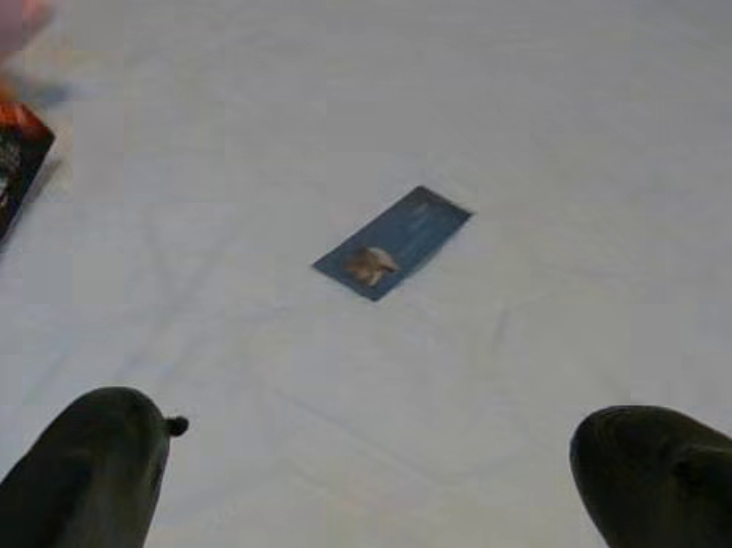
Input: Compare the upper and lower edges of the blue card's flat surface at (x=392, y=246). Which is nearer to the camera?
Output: Lower
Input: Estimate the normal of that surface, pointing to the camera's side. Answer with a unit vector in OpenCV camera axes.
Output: x=0.14, y=-0.78, z=-0.61
